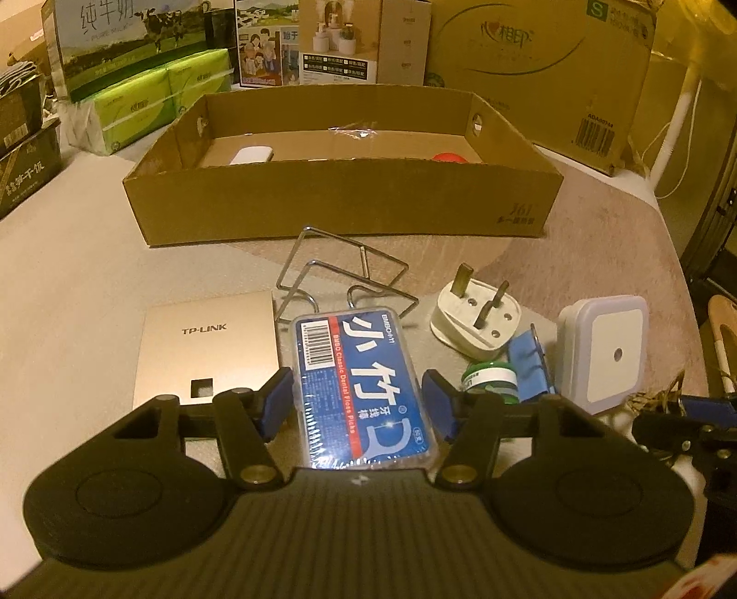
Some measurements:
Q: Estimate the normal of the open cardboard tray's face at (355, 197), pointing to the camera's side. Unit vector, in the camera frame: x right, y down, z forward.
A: (0.11, 0.77, -0.63)
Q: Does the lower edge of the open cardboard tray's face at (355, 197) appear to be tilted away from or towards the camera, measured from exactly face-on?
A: Away
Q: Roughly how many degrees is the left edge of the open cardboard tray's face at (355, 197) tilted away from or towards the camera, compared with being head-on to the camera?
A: Towards by 6 degrees
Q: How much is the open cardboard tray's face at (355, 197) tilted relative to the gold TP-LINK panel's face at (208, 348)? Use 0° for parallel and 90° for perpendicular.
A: 90 degrees
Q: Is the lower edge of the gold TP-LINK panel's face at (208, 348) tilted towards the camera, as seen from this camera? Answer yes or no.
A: Yes
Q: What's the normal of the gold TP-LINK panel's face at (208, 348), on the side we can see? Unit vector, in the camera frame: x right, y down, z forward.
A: (0.07, -0.64, -0.77)
